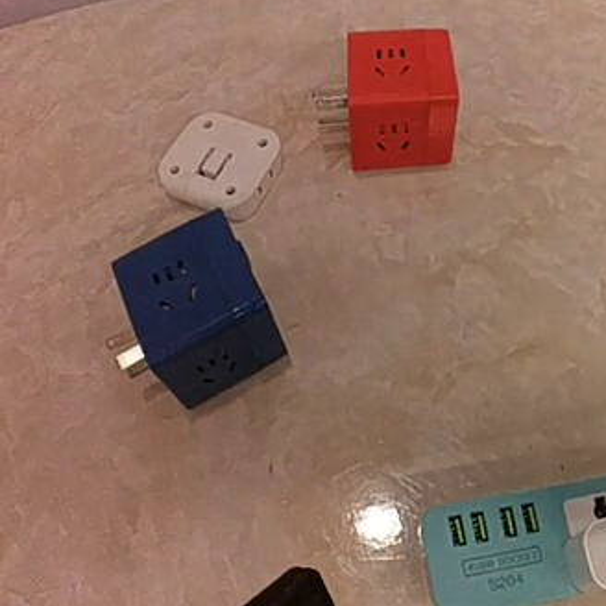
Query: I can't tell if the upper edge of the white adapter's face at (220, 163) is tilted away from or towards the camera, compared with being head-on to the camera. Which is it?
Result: Away from the camera
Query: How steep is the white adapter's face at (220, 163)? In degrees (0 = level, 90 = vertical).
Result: 1 degree
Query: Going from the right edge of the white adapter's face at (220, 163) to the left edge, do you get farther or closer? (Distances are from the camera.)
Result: Farther
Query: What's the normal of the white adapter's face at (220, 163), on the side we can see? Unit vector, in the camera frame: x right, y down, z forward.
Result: (-0.14, -0.43, -0.89)
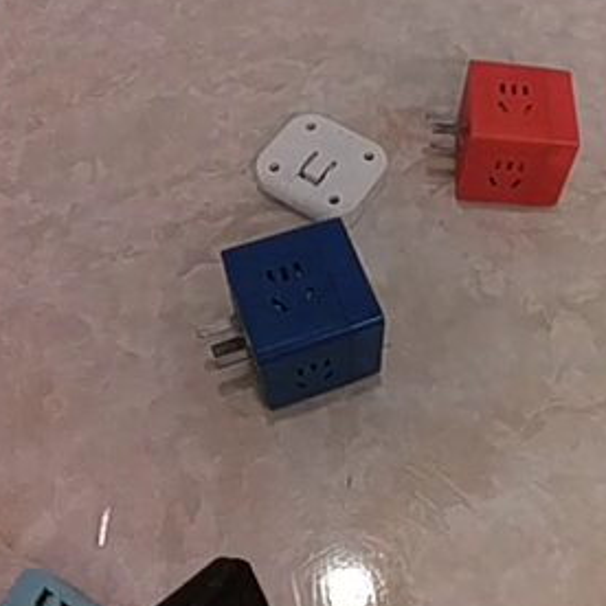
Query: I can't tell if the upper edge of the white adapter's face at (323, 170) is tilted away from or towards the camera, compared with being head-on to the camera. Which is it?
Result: Away from the camera
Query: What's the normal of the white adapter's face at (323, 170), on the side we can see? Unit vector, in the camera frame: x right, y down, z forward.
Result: (-0.05, -0.47, -0.88)
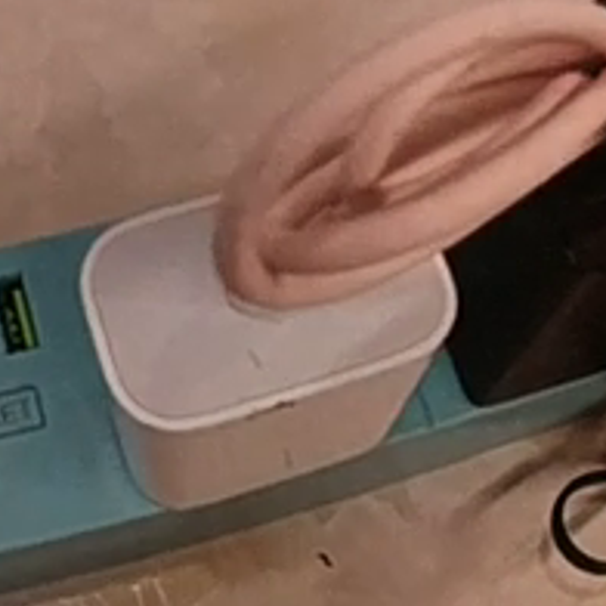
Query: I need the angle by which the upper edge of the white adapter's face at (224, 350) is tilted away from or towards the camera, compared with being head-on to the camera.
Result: Away from the camera by 17 degrees
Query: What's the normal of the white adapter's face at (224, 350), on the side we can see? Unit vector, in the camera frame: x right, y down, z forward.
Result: (0.02, -0.33, -0.94)
